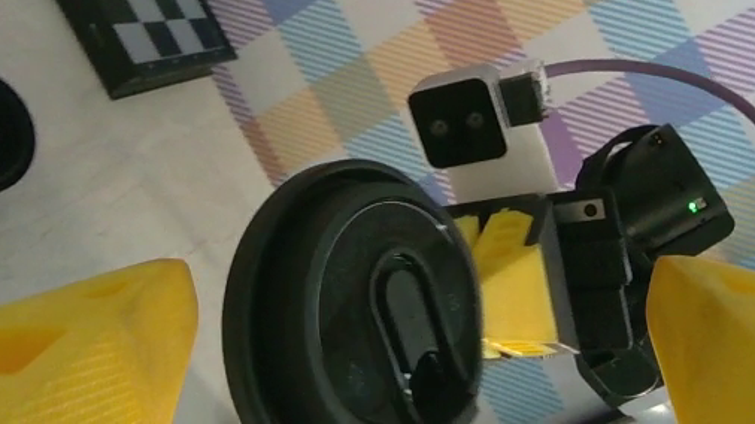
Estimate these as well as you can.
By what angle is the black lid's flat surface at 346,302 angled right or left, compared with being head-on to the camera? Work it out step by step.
Normal (right, down, forward): x=0.69, y=-0.17, z=-0.70
Result: right by 41°

